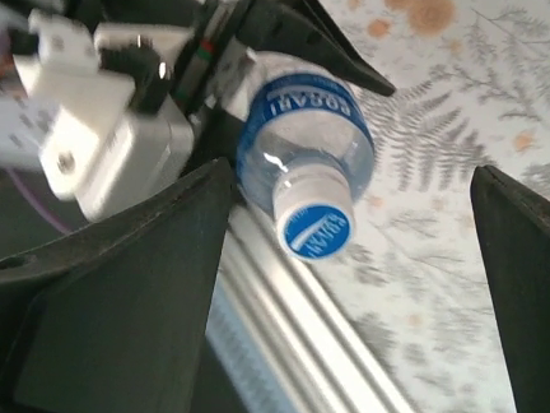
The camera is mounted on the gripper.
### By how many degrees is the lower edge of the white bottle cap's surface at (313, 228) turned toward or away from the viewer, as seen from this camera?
Away from the viewer by 33°.

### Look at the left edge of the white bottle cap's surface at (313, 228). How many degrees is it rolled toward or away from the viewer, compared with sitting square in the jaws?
Toward the viewer by 9°.

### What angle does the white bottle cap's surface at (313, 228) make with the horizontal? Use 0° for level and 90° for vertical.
49°.

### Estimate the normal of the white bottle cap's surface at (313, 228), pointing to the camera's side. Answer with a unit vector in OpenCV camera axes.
(0.01, 0.51, -0.86)

